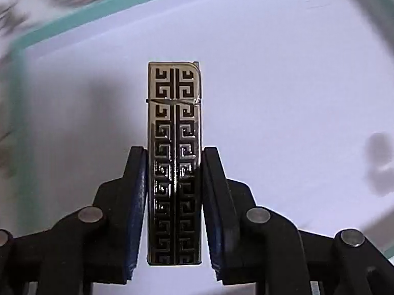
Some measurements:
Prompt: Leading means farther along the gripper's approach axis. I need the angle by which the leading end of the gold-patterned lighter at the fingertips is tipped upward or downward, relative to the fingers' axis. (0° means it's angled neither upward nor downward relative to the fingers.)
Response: upward by 61 degrees

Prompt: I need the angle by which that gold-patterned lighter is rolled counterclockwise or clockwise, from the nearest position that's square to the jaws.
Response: 0 degrees

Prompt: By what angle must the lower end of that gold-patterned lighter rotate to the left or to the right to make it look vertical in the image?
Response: 0 degrees

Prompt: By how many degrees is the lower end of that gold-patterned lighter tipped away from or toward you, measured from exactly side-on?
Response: away from me by 3 degrees

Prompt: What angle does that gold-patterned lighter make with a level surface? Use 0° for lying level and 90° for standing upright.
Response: 15 degrees

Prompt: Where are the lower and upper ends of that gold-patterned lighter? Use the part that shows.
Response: <175, 265> and <173, 62>

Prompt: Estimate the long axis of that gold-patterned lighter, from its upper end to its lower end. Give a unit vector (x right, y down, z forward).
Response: (0.02, 1.00, -0.01)

